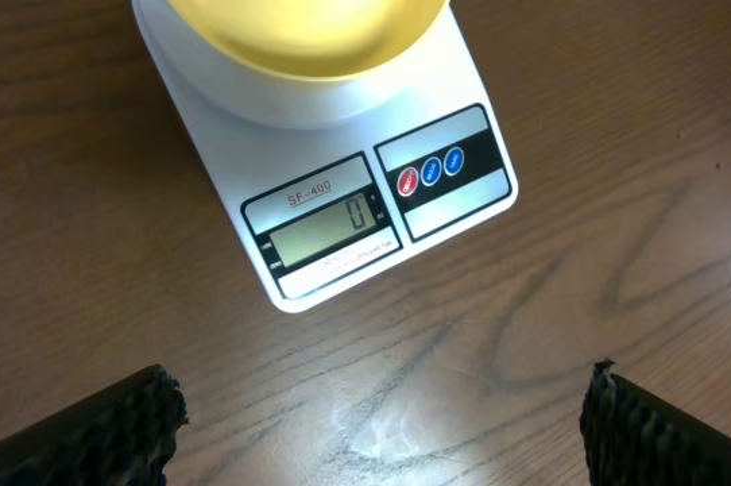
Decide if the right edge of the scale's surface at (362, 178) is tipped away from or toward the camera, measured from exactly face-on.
Away
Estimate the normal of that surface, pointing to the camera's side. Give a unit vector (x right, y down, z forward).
x=0.24, y=0.08, z=-0.97
